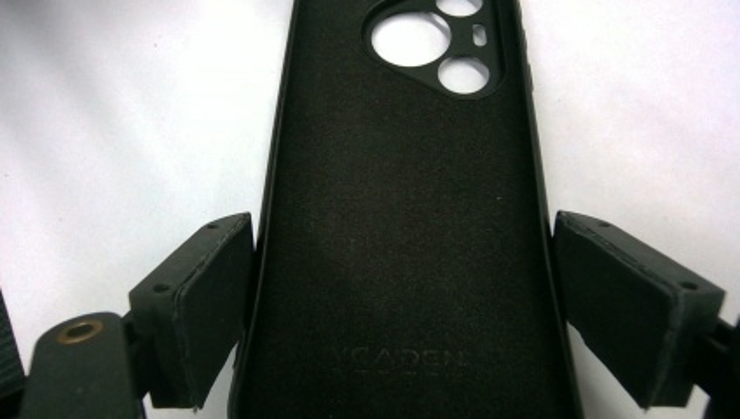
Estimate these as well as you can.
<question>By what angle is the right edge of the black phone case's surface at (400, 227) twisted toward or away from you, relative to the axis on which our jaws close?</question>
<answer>3° toward me.</answer>
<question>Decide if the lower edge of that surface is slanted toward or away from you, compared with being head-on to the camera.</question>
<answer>Toward me.</answer>
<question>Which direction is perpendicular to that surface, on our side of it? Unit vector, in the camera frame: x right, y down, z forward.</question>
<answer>x=-0.04, y=-0.44, z=-0.90</answer>
